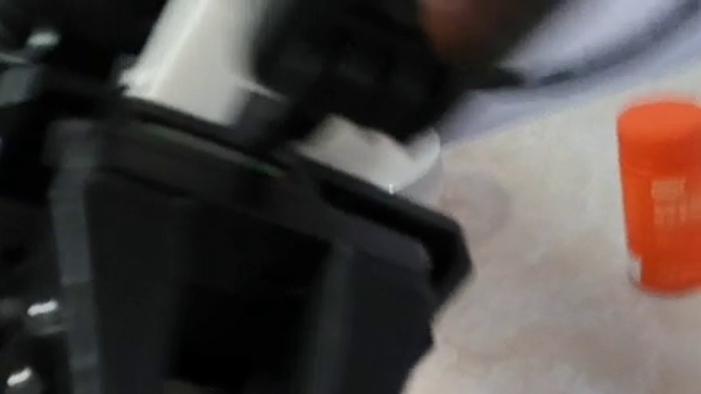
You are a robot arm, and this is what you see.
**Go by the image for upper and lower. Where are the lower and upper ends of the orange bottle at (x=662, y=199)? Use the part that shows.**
(x=669, y=294) and (x=651, y=102)

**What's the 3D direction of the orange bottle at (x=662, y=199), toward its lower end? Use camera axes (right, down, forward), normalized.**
[0.28, 0.87, 0.40]

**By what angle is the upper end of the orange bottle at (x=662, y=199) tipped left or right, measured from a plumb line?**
Left by 3°

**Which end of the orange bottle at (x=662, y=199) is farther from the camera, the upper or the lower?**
The lower end

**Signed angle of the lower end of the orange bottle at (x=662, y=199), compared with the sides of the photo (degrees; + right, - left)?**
6

